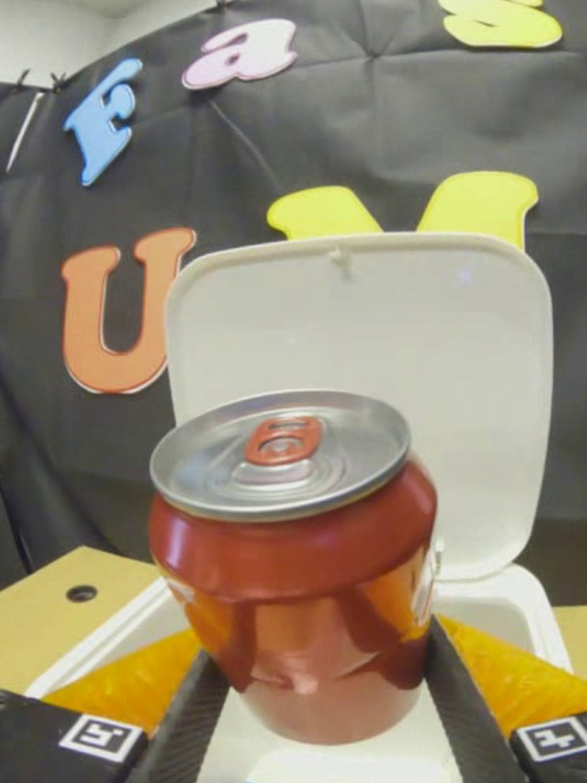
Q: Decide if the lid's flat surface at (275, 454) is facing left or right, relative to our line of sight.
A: Left.
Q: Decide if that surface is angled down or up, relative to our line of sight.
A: Up.
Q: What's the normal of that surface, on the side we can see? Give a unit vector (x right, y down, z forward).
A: (-0.15, -0.88, -0.45)
